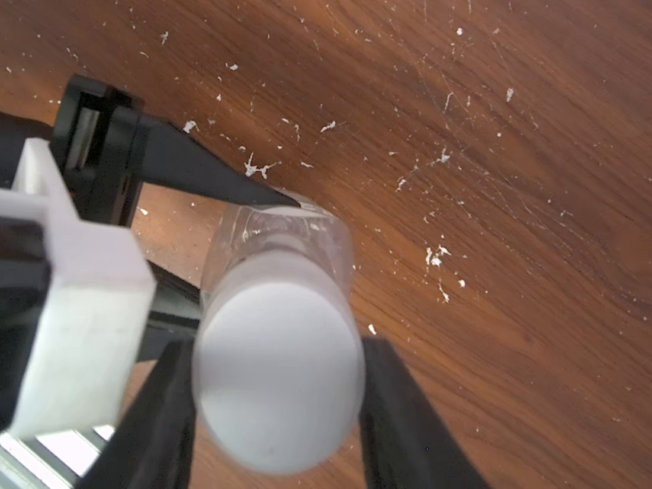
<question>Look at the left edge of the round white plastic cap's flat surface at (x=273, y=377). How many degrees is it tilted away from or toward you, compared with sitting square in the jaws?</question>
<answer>0 degrees</answer>
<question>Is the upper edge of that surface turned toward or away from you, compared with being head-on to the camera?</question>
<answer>Toward</answer>
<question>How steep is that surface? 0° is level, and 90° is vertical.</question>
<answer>4 degrees</answer>
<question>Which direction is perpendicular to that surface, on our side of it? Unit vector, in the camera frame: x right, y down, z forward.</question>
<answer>(0.15, 0.19, -0.97)</answer>
